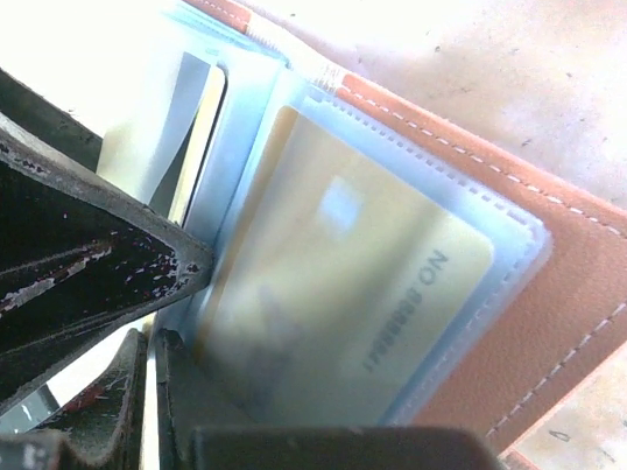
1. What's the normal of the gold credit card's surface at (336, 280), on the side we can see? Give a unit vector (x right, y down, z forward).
(-0.69, 0.02, -0.72)
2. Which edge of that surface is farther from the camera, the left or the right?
The left edge.
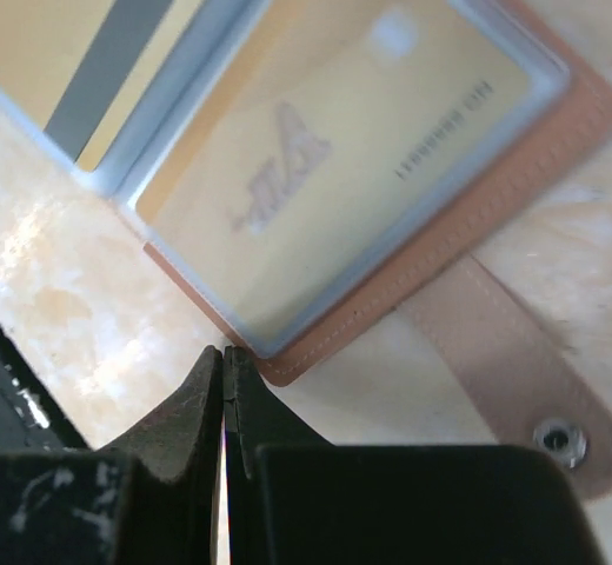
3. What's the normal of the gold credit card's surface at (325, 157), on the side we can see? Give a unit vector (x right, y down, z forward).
(-0.27, 0.29, -0.92)
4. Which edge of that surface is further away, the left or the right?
The left edge.
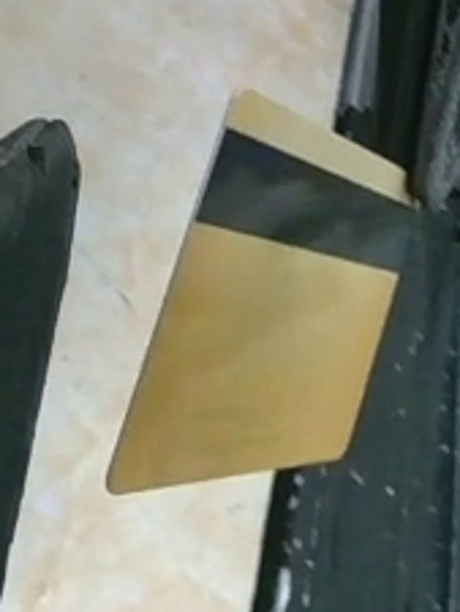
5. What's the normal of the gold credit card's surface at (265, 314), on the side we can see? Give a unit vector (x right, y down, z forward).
(0.79, 0.30, -0.53)
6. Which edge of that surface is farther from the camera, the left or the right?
The right edge.
